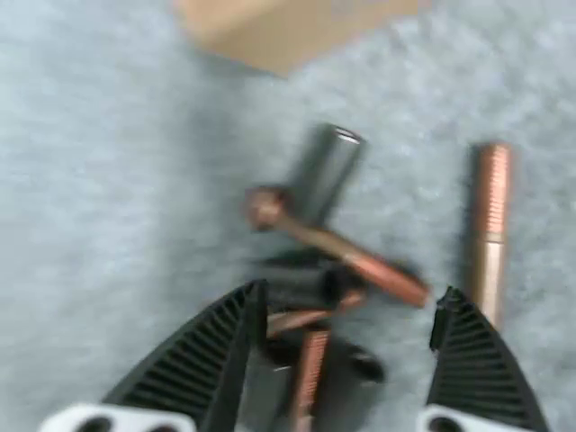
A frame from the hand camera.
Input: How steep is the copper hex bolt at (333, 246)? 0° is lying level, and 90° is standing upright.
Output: 5 deg
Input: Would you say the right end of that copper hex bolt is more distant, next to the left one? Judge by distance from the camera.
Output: No
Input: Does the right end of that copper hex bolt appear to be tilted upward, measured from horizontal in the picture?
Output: No
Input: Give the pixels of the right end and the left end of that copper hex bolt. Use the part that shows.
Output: (426, 299) and (246, 197)
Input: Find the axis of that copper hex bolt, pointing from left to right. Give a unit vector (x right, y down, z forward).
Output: (0.82, 0.46, -0.35)
